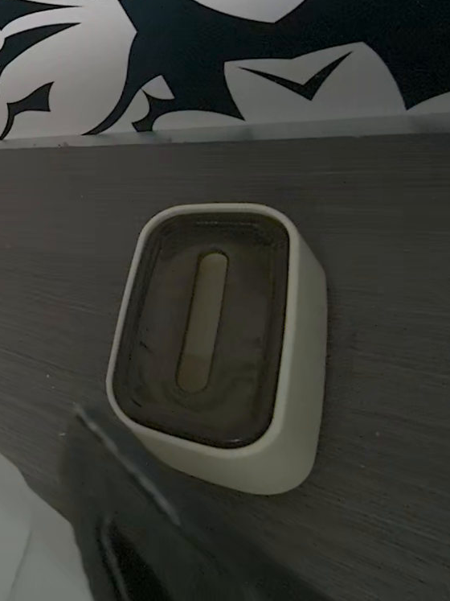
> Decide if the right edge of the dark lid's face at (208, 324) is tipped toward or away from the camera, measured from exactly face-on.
Toward the camera.
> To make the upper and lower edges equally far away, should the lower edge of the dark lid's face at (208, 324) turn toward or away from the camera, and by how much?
Turn it away from the camera by 29°.
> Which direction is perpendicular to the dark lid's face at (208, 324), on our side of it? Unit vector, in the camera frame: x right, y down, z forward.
(-0.29, -0.49, -0.82)
